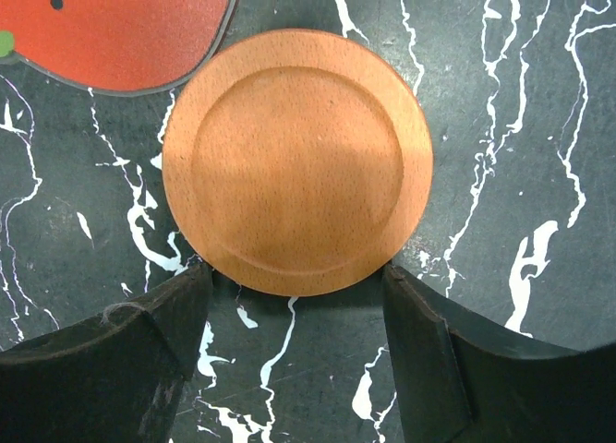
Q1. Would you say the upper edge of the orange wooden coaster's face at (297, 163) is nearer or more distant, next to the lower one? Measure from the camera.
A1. nearer

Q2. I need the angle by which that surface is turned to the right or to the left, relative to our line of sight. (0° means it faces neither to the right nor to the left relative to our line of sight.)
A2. left by 2°

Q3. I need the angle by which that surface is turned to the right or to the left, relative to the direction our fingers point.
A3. 0°

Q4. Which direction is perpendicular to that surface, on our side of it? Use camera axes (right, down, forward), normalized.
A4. [0.00, 0.32, -0.95]

